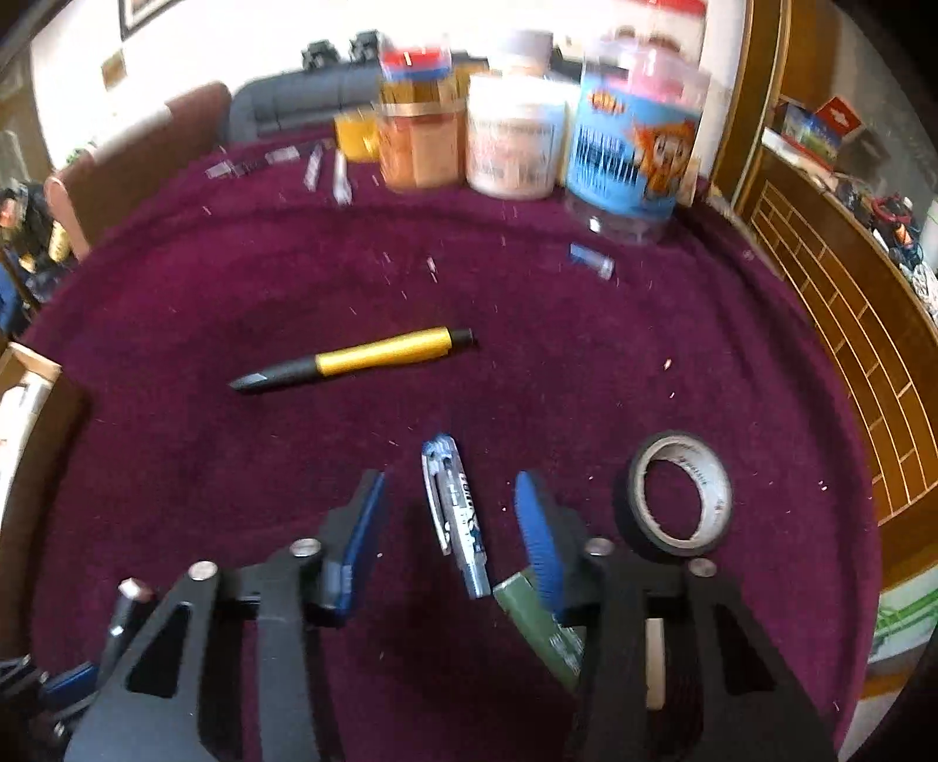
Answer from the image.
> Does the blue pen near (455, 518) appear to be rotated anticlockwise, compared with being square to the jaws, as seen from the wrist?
Yep.
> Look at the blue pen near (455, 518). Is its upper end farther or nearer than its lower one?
Farther.
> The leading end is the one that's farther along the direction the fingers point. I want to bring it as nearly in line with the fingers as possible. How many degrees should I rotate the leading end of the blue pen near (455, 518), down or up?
Turn it down by 45°.
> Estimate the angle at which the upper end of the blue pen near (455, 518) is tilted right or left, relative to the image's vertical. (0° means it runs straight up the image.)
Left by 17°.
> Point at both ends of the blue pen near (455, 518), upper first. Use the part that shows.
(431, 436) and (480, 598)
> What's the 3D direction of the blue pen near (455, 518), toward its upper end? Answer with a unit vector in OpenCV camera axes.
(-0.30, -0.83, 0.47)
